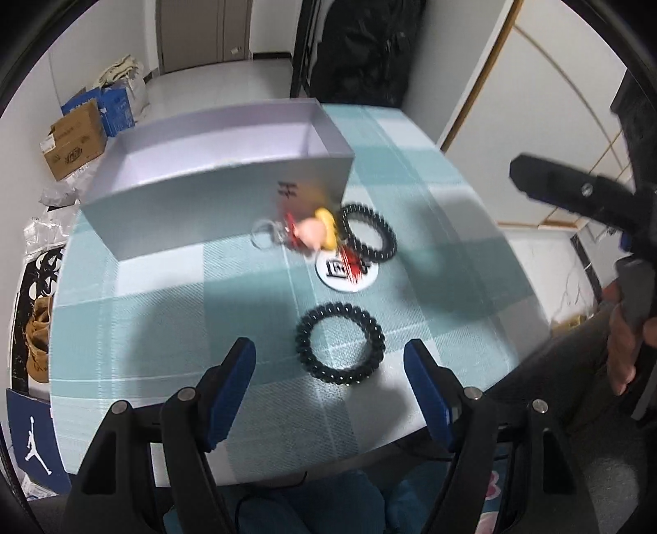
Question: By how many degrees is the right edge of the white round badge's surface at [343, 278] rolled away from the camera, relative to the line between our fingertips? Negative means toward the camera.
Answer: 1

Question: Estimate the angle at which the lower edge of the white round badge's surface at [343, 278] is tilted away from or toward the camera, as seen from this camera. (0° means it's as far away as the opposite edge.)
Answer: 28 degrees toward the camera

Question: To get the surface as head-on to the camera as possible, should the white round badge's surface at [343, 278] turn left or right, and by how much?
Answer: turn it 6 degrees left

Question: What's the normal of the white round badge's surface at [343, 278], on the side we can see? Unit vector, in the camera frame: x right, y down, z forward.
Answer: x=0.04, y=-0.50, z=-0.86

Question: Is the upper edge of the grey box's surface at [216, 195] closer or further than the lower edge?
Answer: closer

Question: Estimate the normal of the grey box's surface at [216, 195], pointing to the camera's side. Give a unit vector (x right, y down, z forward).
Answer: x=0.29, y=0.84, z=-0.47

